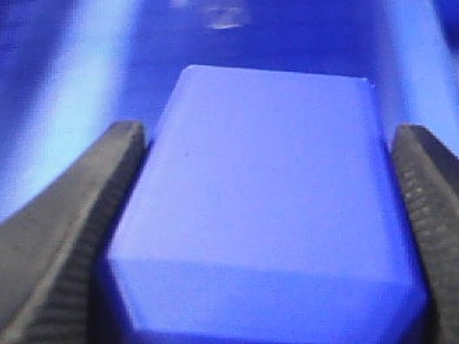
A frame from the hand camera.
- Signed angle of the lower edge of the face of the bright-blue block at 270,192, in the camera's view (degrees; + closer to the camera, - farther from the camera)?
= 51
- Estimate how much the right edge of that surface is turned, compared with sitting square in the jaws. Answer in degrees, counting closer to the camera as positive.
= -3
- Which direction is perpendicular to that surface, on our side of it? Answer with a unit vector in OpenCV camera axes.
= x=0.04, y=-0.79, z=-0.61
